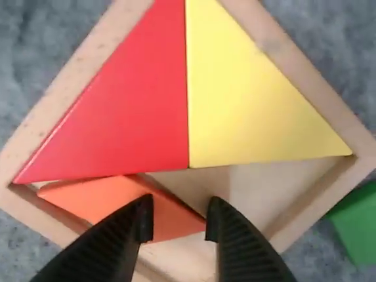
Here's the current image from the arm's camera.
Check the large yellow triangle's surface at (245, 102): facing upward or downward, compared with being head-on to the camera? Down.
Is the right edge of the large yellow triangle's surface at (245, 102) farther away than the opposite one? Yes.
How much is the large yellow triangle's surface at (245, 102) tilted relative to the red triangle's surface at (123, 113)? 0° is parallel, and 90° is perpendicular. 2°.
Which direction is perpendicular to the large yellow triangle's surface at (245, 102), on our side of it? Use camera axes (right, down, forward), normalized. (0.10, 0.33, -0.94)
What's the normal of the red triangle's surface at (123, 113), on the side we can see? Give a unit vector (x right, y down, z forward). (0.14, 0.32, -0.94)
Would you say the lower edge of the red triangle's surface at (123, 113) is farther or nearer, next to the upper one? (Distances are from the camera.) Farther.
